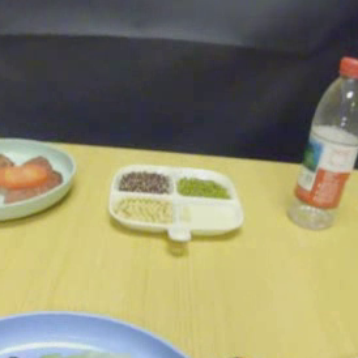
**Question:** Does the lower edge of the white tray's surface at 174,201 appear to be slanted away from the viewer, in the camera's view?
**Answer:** No

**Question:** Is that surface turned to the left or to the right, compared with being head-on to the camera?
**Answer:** To the right

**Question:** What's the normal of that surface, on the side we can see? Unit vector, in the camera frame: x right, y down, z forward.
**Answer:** (0.14, -0.87, -0.47)

